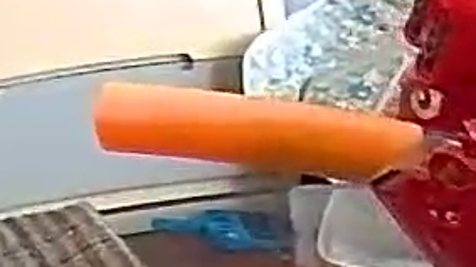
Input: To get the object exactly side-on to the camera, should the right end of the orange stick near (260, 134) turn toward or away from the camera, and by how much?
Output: Turn it away from the camera by 2 deg.
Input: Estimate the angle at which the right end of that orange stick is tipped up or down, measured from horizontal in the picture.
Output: Down by 8 deg.
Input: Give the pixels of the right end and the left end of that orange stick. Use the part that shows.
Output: (427, 164) and (91, 117)
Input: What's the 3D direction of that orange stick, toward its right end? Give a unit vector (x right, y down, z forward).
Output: (0.99, 0.10, -0.06)
